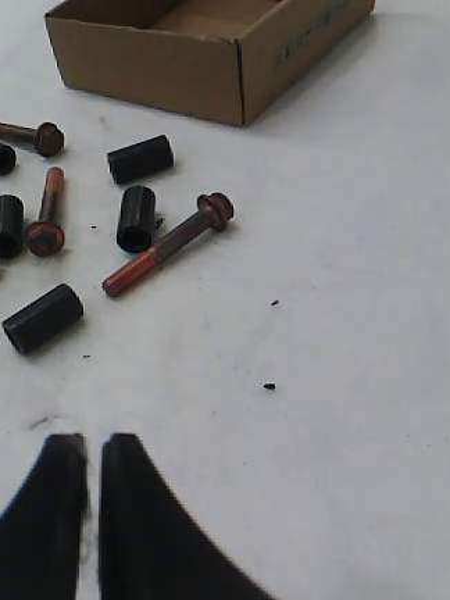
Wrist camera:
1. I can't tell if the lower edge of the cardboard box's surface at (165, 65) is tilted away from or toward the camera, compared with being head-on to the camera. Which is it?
away
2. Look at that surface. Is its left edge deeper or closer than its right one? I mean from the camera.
deeper
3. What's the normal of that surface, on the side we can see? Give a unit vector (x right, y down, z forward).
[-0.54, 0.64, -0.54]
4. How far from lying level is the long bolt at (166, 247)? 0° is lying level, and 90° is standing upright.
4 degrees
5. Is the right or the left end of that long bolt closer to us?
left
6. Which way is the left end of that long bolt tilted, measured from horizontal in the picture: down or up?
down
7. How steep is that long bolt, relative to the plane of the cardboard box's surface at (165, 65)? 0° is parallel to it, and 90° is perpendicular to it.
77 degrees
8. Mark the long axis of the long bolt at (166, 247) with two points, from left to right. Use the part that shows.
(106, 293) and (229, 199)
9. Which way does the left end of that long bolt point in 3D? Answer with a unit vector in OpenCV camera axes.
[-0.71, 0.58, -0.40]
